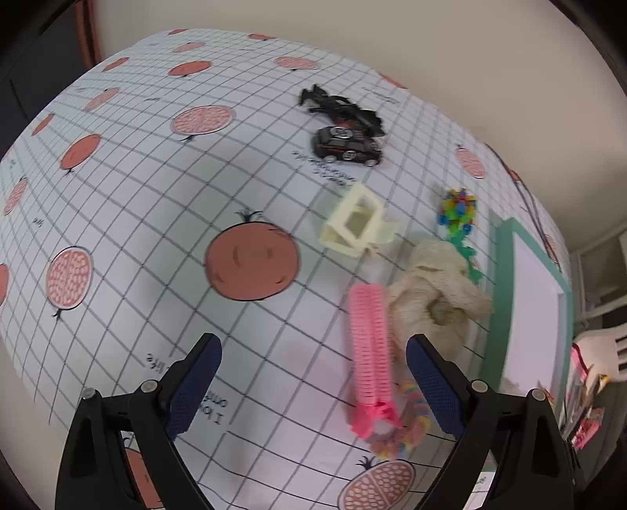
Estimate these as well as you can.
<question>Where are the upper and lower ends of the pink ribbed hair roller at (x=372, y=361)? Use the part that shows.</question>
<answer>(x=365, y=282) and (x=376, y=438)</answer>
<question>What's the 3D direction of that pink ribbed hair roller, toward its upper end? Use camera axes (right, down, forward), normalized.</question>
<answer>(-0.06, -0.93, 0.36)</answer>
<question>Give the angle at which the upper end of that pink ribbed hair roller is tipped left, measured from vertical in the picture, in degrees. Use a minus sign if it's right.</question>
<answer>4</answer>
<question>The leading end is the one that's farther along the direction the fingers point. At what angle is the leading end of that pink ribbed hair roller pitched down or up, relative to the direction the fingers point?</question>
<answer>57° up</answer>
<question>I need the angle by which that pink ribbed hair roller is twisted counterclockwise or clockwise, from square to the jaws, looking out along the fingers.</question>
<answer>4° counterclockwise</answer>
